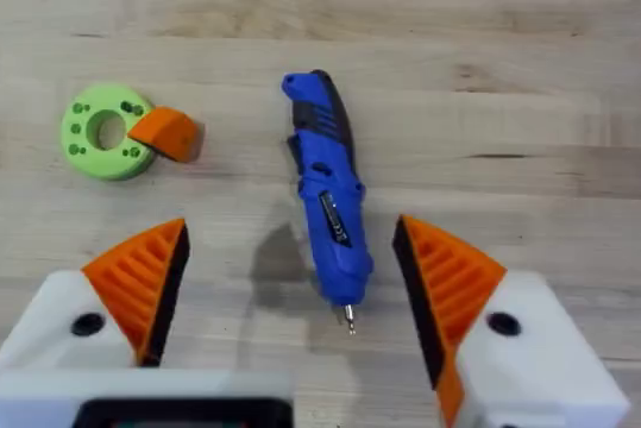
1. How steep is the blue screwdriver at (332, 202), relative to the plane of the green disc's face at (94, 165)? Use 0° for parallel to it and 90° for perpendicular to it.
3°
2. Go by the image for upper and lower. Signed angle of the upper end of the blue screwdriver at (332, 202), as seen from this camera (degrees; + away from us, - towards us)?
8
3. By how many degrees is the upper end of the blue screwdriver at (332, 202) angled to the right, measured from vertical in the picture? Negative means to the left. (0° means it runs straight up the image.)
-8
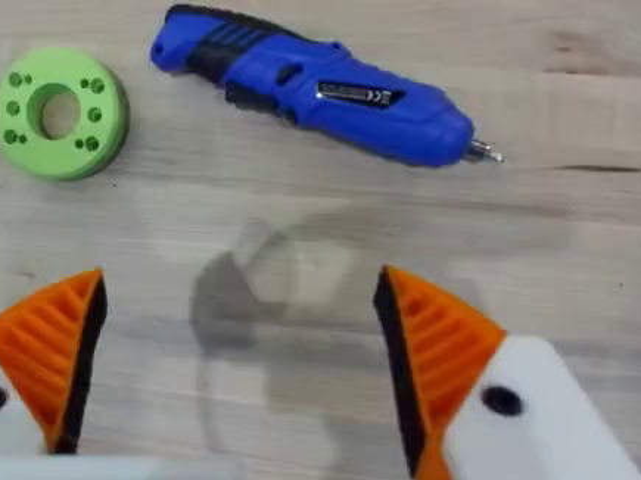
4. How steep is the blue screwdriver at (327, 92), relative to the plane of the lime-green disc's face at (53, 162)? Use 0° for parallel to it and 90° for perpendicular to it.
3°
